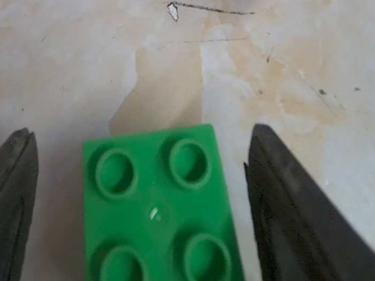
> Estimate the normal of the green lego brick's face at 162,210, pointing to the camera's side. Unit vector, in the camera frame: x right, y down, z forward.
(0.15, -0.17, -0.97)
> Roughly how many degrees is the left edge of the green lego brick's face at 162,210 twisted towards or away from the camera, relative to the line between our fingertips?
2° towards
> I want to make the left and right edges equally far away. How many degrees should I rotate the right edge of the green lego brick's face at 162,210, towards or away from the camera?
turn it 5° towards the camera
